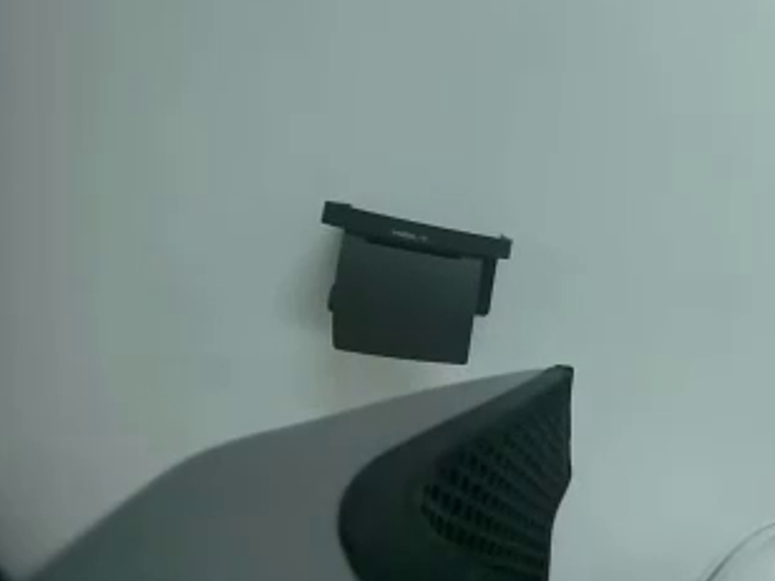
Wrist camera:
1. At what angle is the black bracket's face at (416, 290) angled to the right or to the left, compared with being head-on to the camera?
5 degrees left.
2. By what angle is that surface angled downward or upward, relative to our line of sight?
15 degrees down.
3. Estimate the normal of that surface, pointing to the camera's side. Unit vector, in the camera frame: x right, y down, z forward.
[-0.15, 0.26, -0.95]
